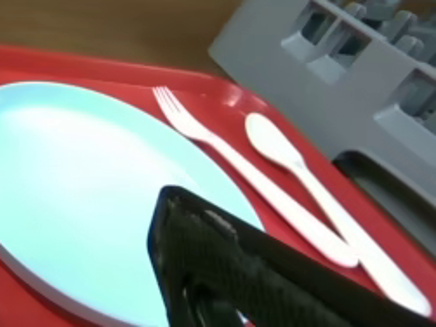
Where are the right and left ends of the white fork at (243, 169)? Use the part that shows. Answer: (356, 264) and (152, 92)
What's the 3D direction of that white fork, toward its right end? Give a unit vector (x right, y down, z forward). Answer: [0.66, 0.63, -0.41]
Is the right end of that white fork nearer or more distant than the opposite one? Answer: Nearer
